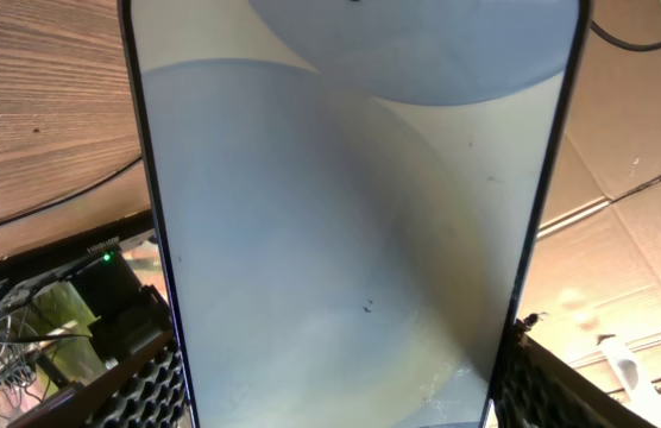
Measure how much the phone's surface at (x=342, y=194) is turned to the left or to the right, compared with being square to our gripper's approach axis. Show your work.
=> Normal (right, down, forward): (0.00, 0.38, -0.93)
Fingers: (-0.01, -0.44, 0.90)
Result: 0 deg
